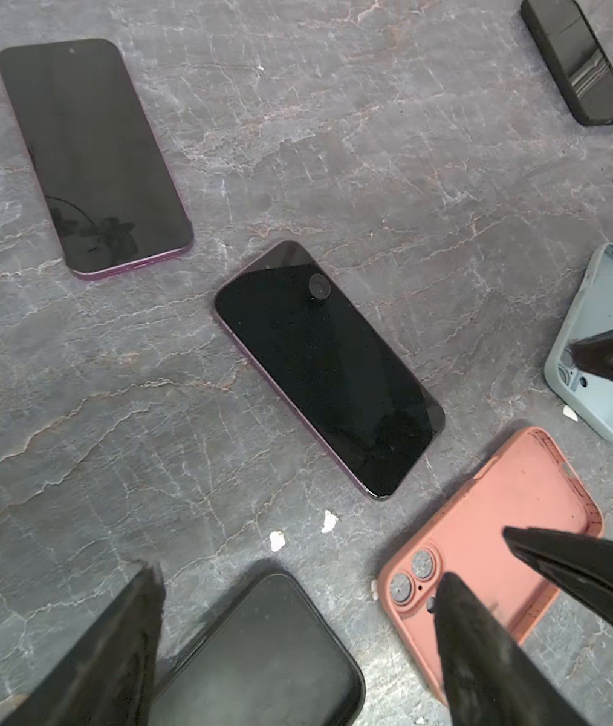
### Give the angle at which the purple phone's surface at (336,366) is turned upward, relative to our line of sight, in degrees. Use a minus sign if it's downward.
16

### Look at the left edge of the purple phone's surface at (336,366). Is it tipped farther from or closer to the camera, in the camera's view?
Closer.

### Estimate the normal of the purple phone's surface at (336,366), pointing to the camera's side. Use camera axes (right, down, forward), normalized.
x=0.27, y=-0.27, z=-0.92

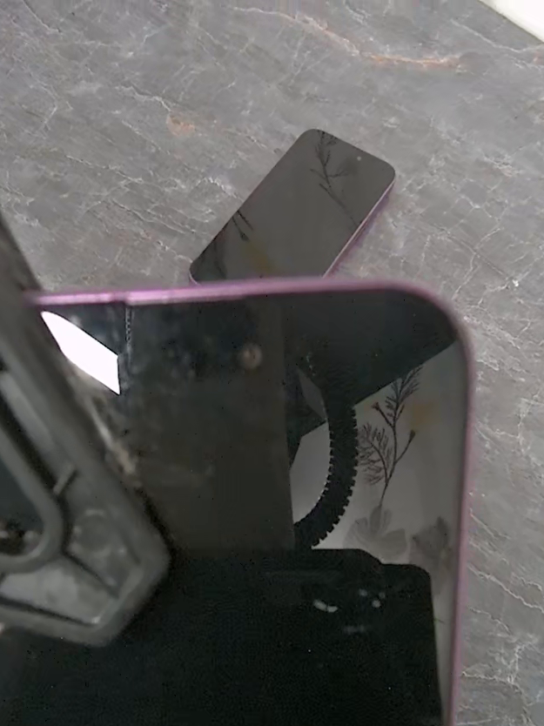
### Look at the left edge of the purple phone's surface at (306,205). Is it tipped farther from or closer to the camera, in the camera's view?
Closer.

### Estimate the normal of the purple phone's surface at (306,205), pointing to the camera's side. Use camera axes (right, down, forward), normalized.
x=0.09, y=-0.55, z=-0.83

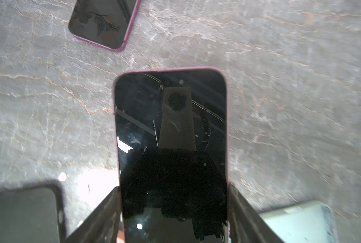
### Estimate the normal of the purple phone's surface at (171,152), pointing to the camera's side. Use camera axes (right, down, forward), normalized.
x=0.04, y=0.08, z=-1.00

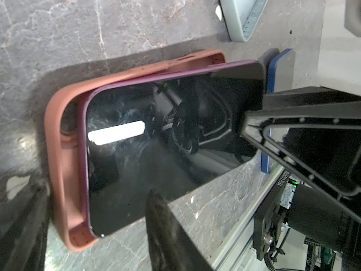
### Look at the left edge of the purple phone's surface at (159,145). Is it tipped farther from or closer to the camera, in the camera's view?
Closer.

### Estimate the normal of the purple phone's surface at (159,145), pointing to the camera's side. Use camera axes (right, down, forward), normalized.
x=0.75, y=0.32, z=-0.58

